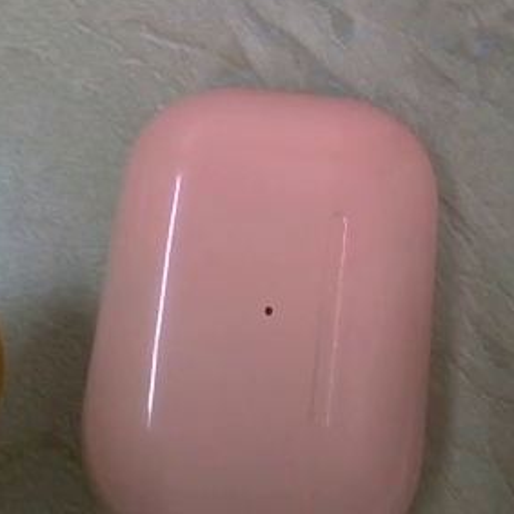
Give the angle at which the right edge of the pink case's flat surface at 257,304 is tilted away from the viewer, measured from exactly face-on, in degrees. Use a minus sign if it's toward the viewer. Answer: 2
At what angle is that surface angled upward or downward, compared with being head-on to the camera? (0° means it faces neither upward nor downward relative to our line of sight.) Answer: 0 degrees
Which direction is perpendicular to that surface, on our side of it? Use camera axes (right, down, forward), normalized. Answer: [0.04, -0.07, -1.00]
